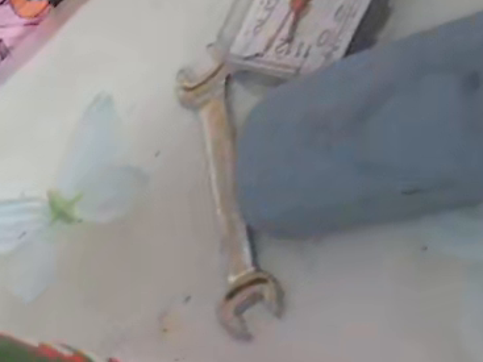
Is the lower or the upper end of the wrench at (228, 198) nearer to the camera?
Lower.
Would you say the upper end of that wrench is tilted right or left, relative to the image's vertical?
Left.
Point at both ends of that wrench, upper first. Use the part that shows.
(200, 53) and (255, 337)
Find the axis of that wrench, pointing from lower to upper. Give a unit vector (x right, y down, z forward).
x=-0.19, y=-0.75, z=0.63
